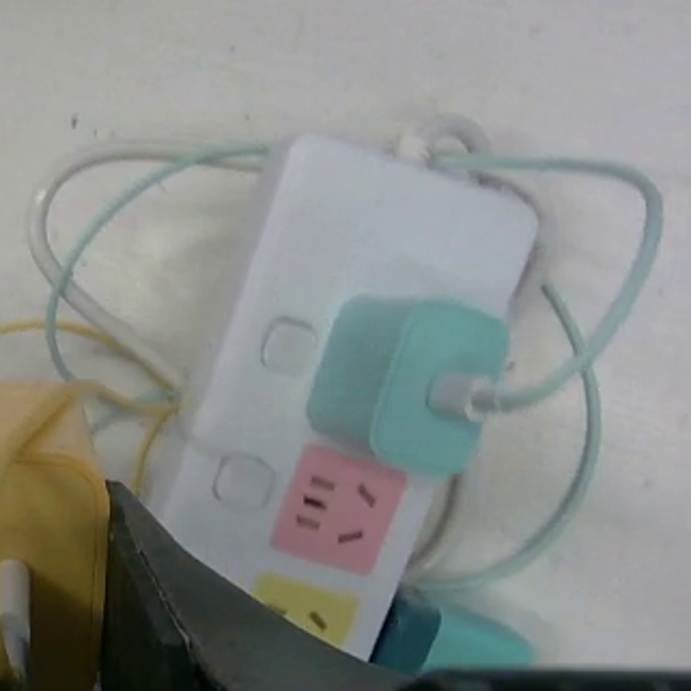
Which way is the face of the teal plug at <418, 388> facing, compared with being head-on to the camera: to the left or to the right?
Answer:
Right.
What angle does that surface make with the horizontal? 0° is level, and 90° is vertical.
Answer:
27°.
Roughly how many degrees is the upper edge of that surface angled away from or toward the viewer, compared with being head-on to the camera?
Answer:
Toward by 10°.
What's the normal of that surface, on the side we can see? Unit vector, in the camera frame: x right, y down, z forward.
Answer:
x=0.39, y=0.11, z=-0.91
